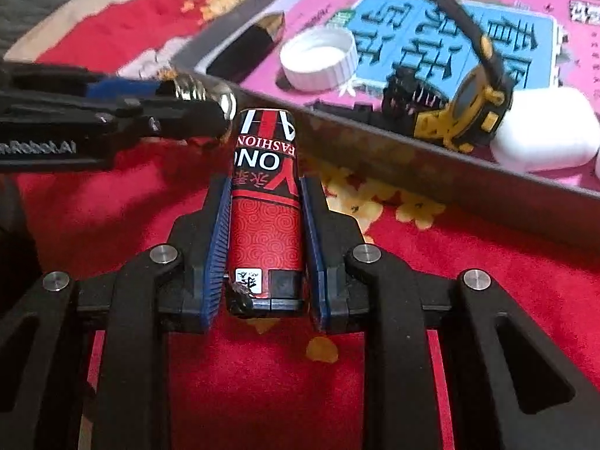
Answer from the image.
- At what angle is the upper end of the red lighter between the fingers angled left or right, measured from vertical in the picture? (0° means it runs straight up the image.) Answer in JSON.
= {"direction": "left", "degrees": 1}
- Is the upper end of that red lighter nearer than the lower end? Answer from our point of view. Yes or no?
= no
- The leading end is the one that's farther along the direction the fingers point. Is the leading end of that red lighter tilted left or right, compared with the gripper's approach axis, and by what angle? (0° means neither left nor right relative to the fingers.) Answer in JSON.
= {"direction": "left", "degrees": 1}
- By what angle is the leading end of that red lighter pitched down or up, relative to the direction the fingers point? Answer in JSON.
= {"direction": "up", "degrees": 28}
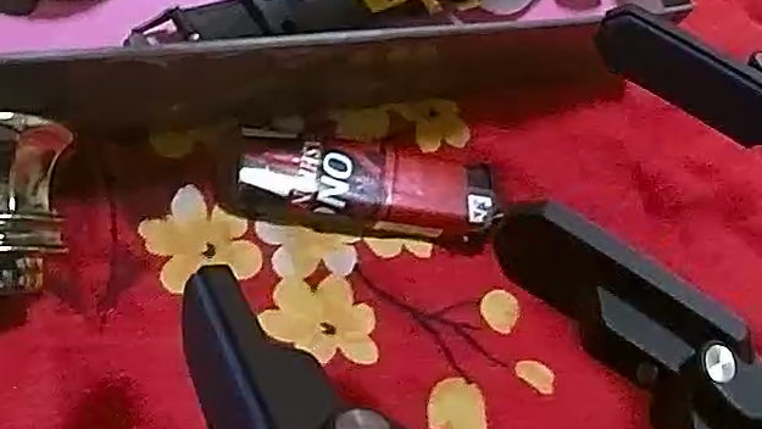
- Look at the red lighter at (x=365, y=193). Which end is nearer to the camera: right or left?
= the left end
